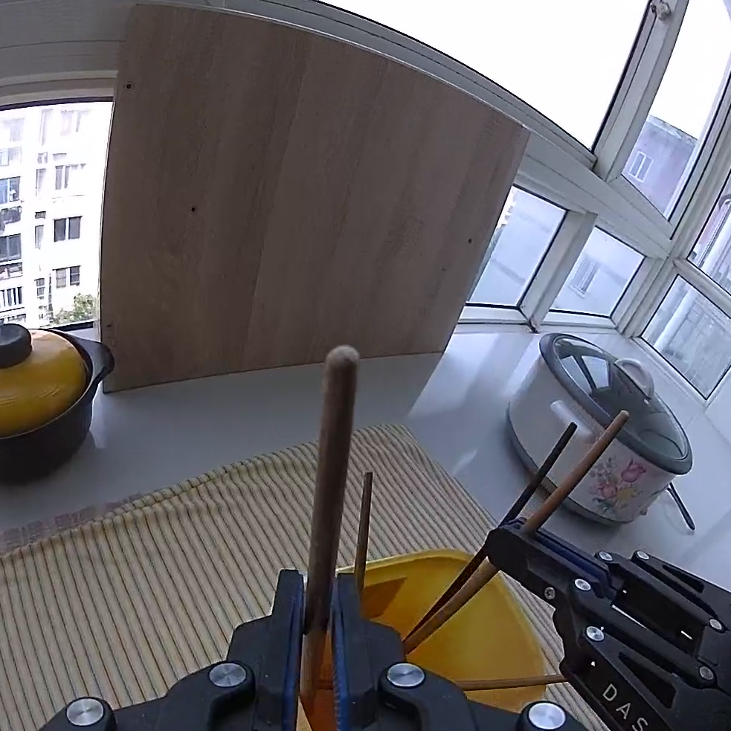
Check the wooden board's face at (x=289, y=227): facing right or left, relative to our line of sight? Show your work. Normal (right, down, forward): (0.57, 0.54, -0.62)
Result: right
